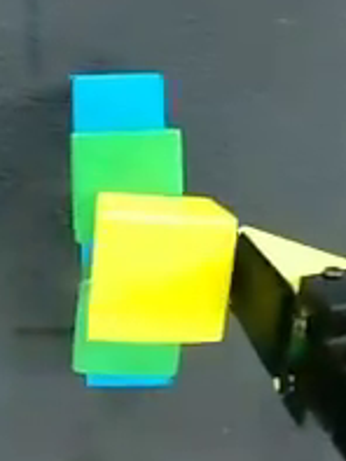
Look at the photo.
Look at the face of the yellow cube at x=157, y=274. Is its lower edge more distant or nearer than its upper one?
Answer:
More distant.
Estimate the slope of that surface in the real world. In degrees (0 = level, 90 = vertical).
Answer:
0°.
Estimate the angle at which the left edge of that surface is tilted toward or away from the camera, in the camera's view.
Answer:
Toward the camera by 8°.
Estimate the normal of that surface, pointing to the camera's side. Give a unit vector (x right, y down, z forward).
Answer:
x=0.16, y=0.21, z=-0.96
